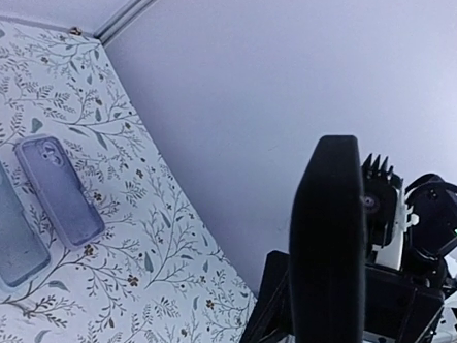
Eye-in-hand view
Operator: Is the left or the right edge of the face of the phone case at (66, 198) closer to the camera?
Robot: left
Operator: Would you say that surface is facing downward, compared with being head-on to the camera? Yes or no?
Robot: no
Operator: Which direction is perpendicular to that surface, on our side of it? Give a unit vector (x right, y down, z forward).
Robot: (0.80, -0.50, -0.34)
